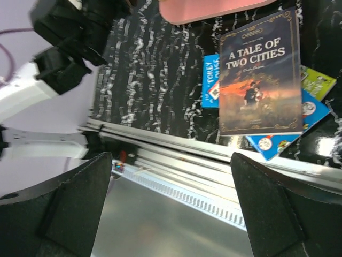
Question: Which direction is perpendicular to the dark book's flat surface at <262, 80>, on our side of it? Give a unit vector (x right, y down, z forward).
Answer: [-0.65, -0.07, -0.75]

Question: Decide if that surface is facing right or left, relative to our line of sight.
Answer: Left

